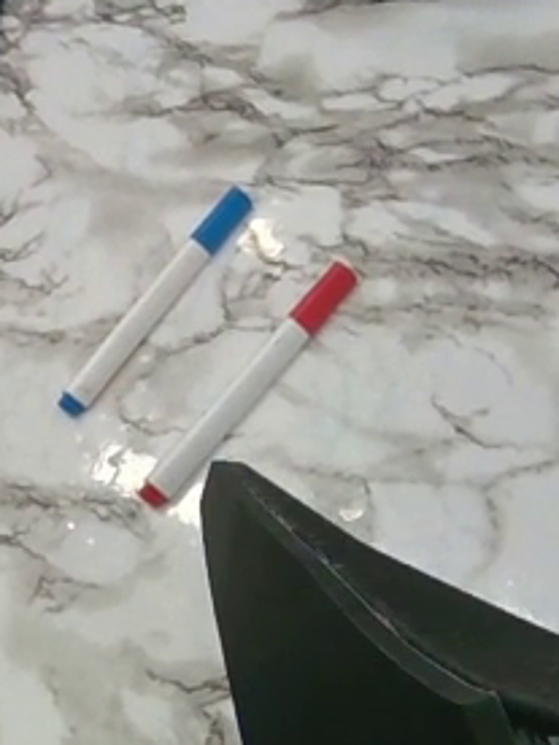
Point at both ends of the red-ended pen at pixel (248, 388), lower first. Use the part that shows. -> (147, 503) and (351, 268)
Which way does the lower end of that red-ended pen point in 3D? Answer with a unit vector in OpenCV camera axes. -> x=-0.63, y=0.76, z=-0.17
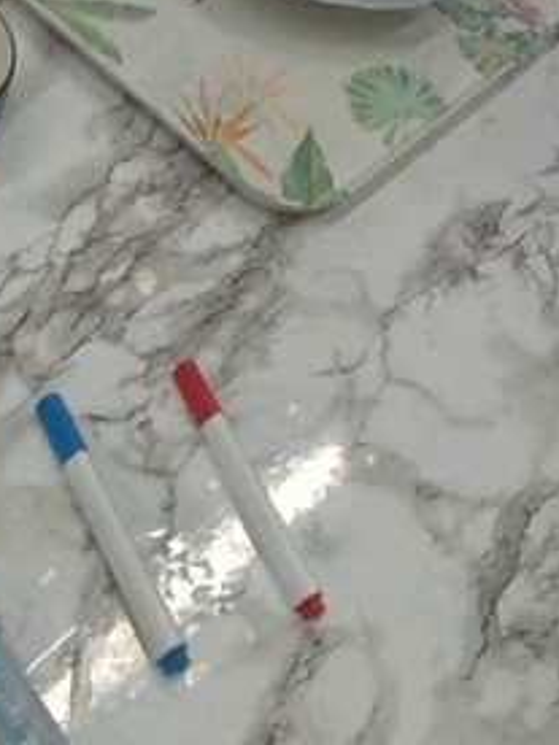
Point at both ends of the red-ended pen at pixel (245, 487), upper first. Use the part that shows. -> (180, 362) and (313, 620)
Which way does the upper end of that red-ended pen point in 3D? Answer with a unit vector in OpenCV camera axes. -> x=-0.48, y=-0.83, z=0.28
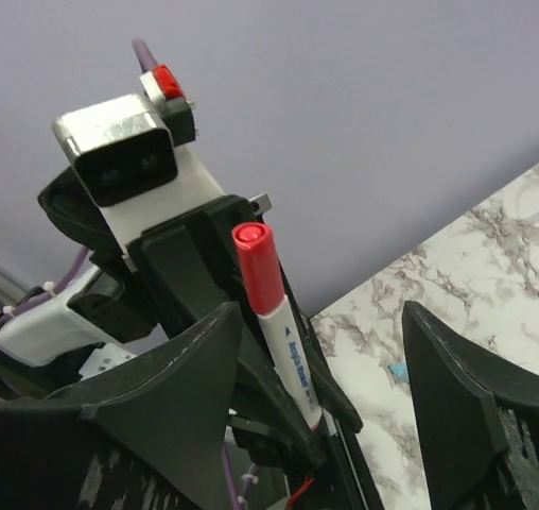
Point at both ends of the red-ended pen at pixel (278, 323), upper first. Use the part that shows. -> (244, 223) and (315, 428)
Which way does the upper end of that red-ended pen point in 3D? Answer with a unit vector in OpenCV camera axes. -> x=-0.23, y=-0.73, z=-0.64
